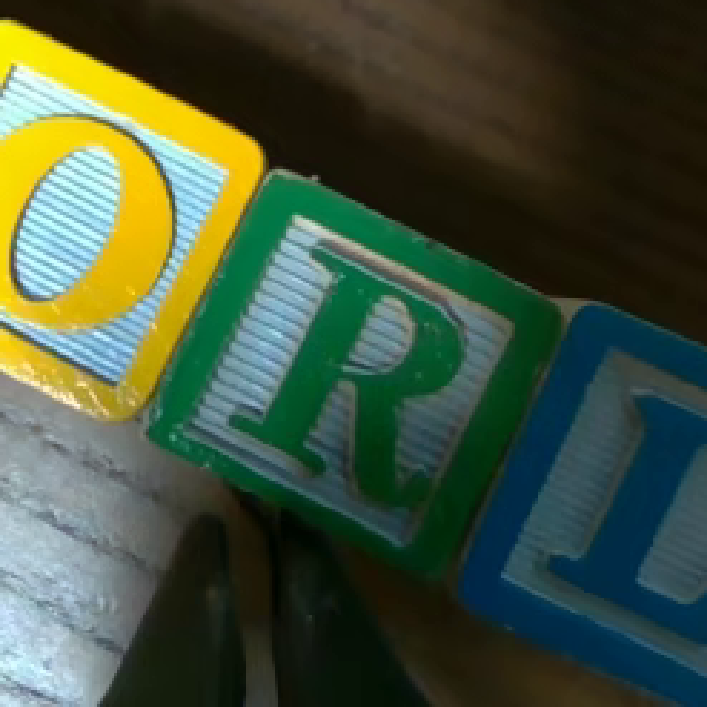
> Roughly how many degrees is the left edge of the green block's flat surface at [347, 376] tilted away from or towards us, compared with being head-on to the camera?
towards us by 5 deg
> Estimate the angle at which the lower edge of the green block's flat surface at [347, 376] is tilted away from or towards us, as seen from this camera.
away from us by 7 deg
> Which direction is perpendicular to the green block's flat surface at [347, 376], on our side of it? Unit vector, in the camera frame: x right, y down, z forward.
[0.09, 0.09, -0.99]
